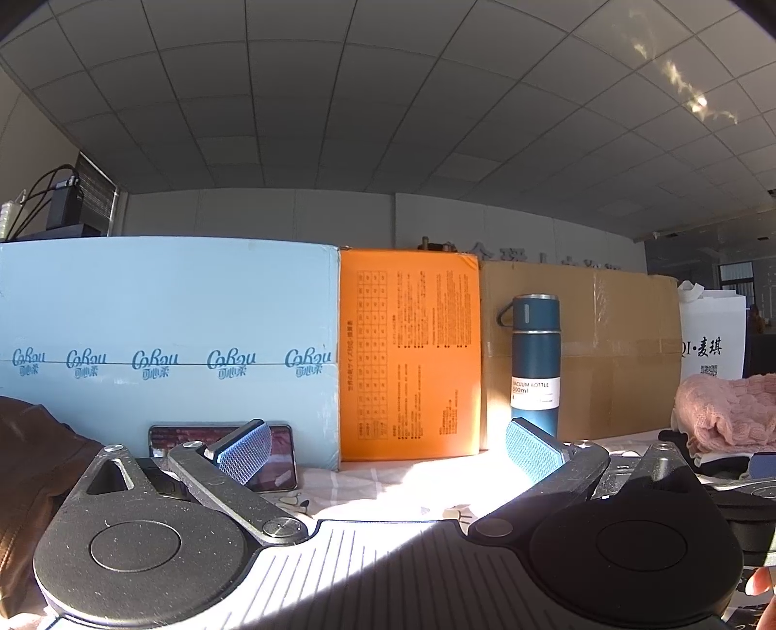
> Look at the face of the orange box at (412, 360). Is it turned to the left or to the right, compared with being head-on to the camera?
right
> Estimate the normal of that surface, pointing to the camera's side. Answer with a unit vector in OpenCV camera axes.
(0.09, -0.09, -0.99)
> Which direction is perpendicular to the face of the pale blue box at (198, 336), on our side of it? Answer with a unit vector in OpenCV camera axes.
(0.43, -0.08, -0.90)
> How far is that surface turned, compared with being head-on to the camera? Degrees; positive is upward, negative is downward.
1
